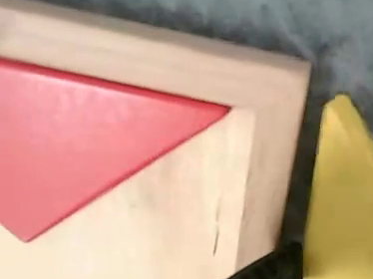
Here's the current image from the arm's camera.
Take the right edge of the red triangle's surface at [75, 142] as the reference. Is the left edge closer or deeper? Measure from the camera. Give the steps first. Normal (right, down, forward): (-0.28, 0.51, -0.81)
Result: deeper
